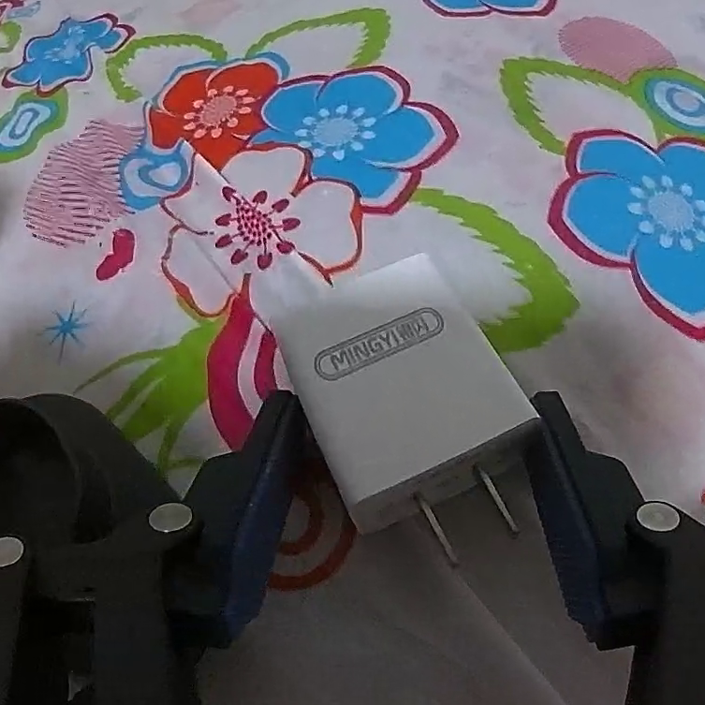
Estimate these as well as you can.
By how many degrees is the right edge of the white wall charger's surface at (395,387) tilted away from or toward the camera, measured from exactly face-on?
3° toward

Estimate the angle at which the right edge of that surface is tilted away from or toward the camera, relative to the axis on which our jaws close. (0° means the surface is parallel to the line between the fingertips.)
1° toward

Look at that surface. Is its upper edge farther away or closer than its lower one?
Farther away

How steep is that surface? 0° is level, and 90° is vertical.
1°

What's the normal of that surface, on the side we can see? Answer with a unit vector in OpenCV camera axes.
[-0.11, -0.50, -0.86]

